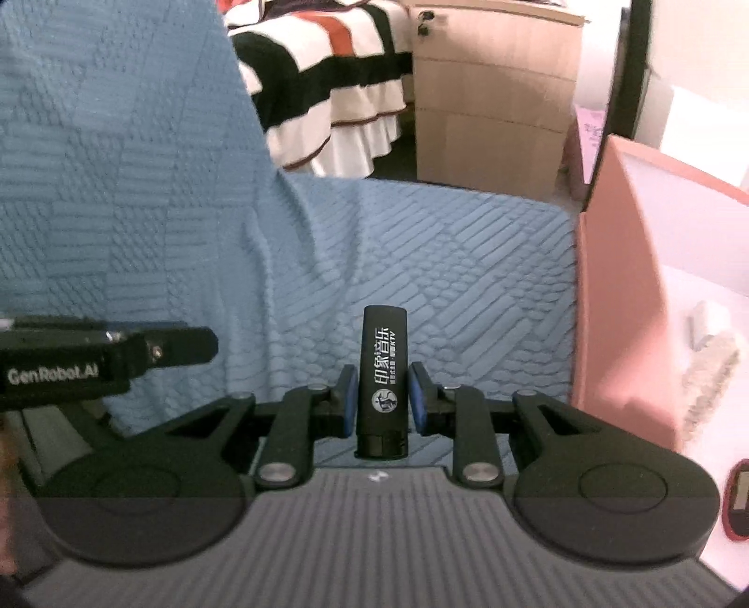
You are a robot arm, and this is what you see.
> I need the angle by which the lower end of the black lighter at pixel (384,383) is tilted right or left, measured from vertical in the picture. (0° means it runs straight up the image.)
1° left.
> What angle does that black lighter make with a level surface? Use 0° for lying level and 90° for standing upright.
5°.
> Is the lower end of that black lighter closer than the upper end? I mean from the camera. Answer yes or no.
Yes.
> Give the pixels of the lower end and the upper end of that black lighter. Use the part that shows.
(383,460) and (385,305)
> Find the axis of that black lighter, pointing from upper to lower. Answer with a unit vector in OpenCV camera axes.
[-0.03, 0.73, -0.68]
